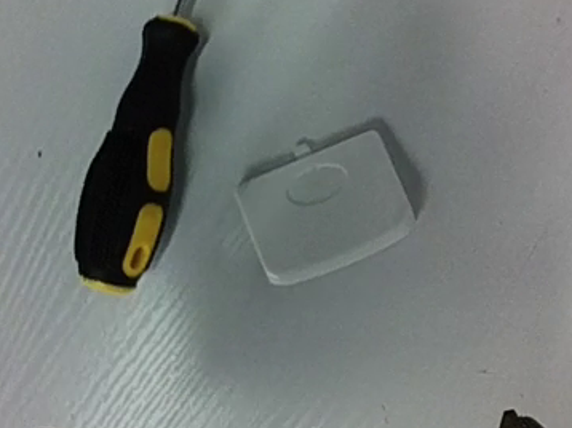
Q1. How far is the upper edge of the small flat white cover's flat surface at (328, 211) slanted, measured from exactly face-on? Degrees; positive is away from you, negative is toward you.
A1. 2

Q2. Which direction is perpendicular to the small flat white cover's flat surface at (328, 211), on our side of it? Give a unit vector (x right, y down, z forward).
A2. [-0.07, -0.04, -1.00]

